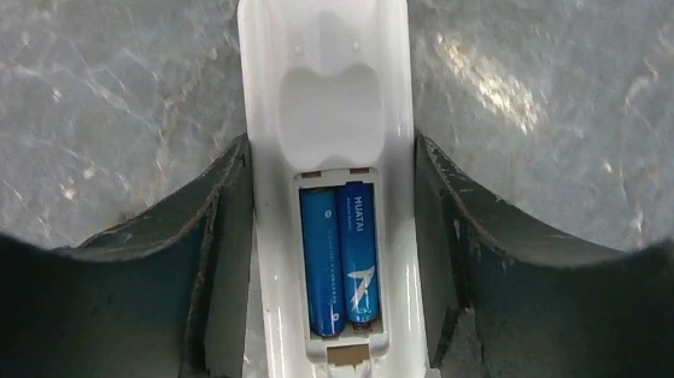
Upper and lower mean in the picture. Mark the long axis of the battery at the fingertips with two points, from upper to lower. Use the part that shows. (317, 188) and (326, 336)
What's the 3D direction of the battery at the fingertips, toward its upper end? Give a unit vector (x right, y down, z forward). (-0.06, -0.97, -0.22)
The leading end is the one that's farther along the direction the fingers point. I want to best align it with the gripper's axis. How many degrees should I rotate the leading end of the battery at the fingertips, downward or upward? Turn it 41 deg down
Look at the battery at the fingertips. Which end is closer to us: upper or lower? Upper
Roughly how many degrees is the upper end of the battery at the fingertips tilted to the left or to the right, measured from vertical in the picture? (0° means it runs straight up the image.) 4 deg left
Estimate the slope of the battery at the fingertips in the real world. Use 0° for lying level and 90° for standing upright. 5 deg
